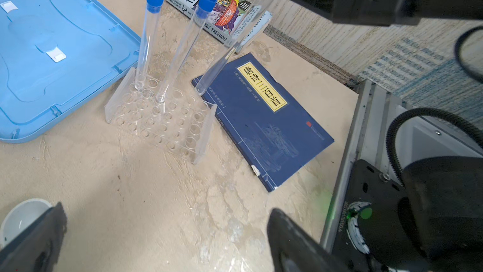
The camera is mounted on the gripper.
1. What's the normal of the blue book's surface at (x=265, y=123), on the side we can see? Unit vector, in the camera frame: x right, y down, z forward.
x=0.38, y=-0.40, z=-0.83
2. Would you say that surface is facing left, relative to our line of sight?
no
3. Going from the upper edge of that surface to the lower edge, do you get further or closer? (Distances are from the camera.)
closer
